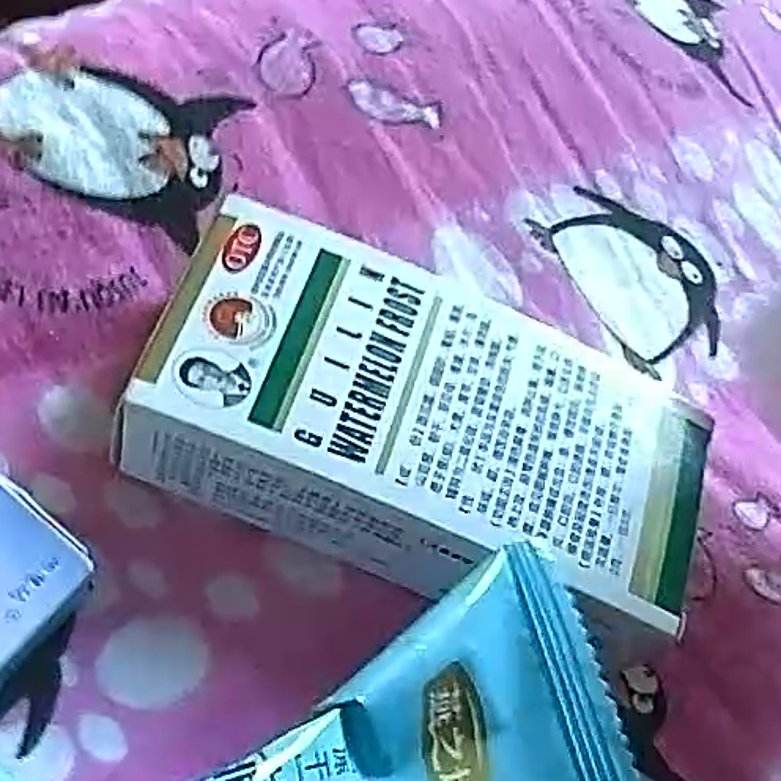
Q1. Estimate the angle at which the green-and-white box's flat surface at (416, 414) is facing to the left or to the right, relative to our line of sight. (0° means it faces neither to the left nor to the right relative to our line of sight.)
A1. 19° to the right.

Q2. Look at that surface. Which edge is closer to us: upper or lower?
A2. The lower edge.

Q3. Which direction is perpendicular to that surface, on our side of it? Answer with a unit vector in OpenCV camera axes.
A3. (0.26, -0.47, -0.84)

